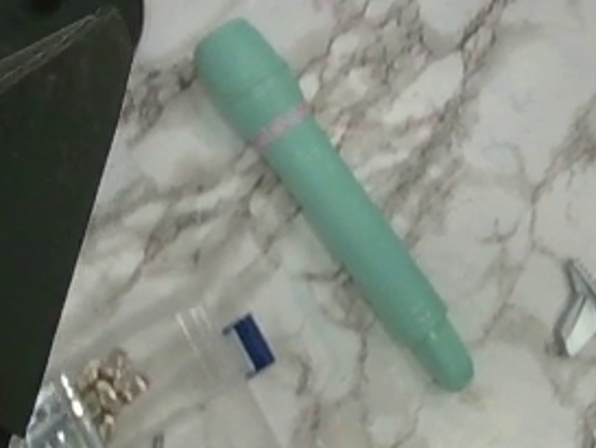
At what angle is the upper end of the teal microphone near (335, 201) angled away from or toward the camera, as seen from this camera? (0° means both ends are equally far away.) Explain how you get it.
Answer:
Ends: upper (217, 30); lower (465, 386)
Axis, lower to upper (right, down, forward): [-0.59, -0.81, -0.06]
Result: Toward by 4 deg.
